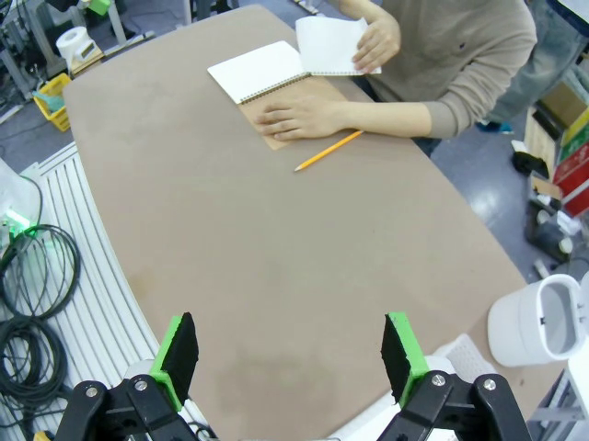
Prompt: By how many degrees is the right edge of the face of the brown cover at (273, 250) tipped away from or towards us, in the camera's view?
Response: Away by 1°.

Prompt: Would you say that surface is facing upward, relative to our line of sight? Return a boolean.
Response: True

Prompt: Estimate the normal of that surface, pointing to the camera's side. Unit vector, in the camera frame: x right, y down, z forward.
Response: [0.07, -0.41, -0.91]

